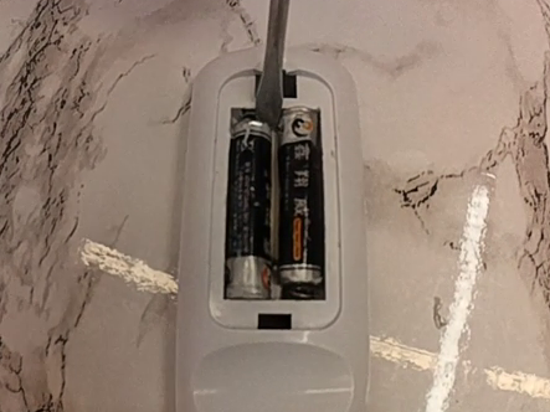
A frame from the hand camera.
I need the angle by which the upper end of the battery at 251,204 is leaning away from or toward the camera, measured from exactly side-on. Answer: 19 degrees away
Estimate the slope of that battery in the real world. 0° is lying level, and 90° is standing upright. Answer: 1 degree
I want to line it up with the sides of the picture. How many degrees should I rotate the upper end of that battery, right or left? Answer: 0 degrees
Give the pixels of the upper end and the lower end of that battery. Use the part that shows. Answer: 251,110 and 251,298
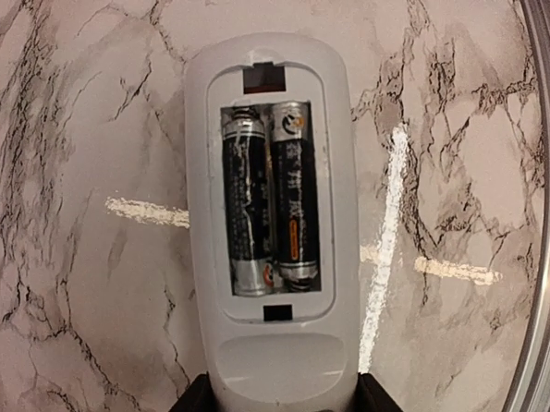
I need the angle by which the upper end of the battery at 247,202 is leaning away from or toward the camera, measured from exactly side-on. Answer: 2 degrees away
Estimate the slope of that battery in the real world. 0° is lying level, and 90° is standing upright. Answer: 6 degrees
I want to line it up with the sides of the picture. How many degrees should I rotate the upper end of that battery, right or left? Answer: turn it 4 degrees right
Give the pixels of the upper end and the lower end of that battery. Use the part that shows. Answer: 242,107 and 254,296
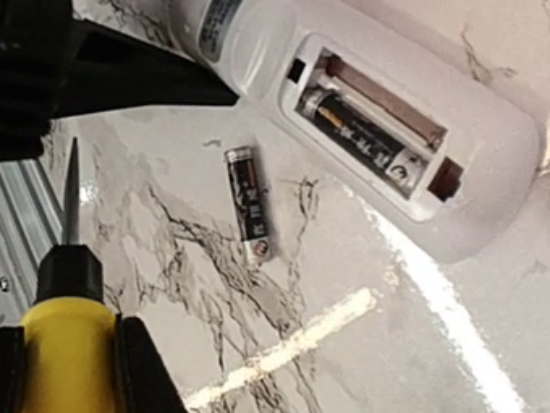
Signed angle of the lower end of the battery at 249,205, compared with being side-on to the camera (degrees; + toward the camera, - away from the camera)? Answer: 2
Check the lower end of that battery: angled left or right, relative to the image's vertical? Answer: right
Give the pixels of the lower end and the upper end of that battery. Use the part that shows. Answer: 260,263 and 237,148
